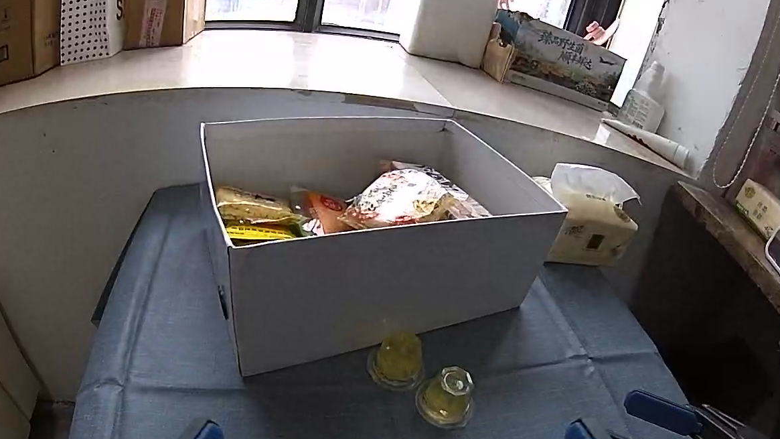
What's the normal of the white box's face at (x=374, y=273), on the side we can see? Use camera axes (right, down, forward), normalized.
x=0.44, y=0.55, z=-0.71
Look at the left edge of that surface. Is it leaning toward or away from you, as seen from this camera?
toward
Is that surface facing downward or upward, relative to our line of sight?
down
